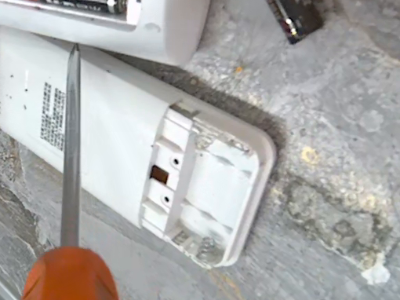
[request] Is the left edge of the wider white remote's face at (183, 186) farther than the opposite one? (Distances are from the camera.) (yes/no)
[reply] Yes.
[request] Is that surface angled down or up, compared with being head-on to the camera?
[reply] Down.
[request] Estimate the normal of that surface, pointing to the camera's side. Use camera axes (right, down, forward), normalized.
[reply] (-0.37, 0.40, -0.84)
